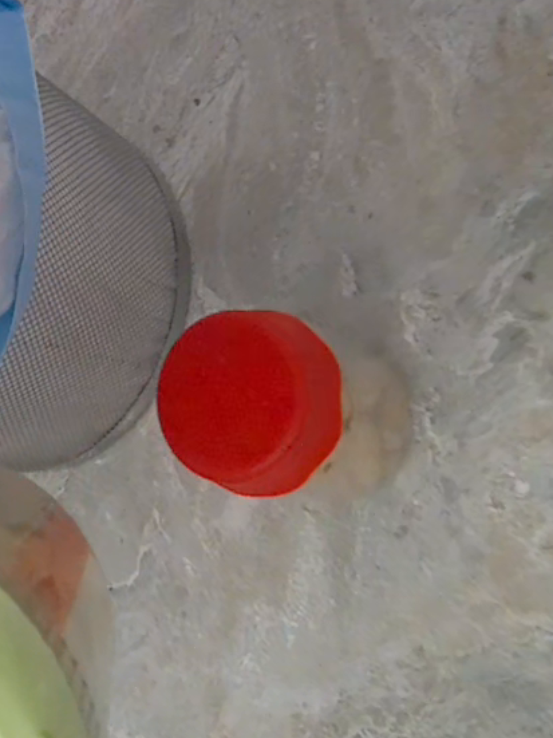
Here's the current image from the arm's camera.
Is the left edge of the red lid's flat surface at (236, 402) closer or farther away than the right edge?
farther away
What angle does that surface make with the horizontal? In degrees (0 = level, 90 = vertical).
4°
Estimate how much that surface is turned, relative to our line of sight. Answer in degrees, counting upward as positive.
3
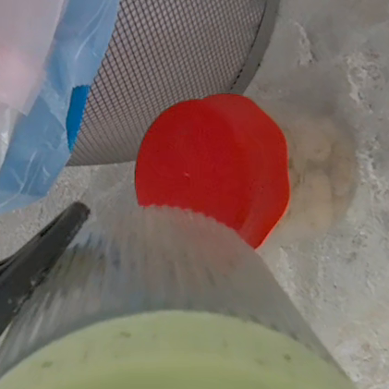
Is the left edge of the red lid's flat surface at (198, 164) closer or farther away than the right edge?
farther away
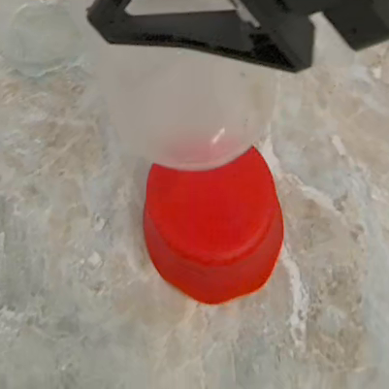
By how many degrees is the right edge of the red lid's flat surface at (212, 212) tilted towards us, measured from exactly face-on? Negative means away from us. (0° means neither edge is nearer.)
1
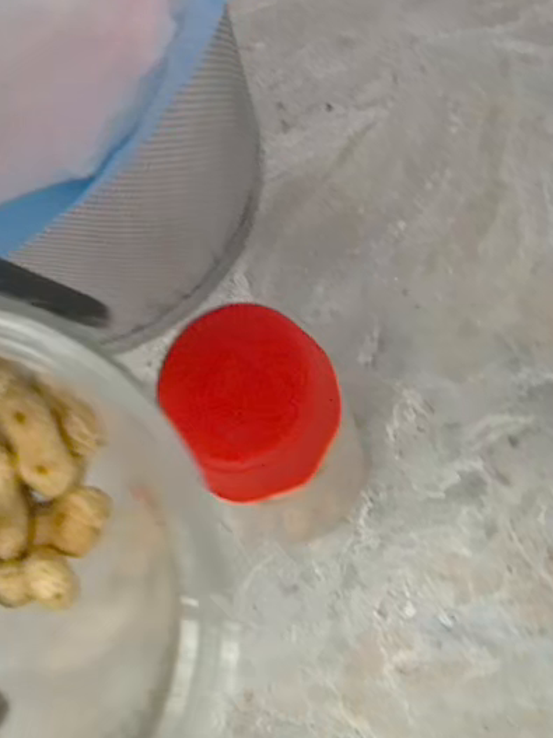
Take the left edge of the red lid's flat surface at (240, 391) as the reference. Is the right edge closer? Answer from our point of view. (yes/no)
yes
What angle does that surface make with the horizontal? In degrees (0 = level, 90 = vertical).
4°
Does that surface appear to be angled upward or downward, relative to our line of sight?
upward
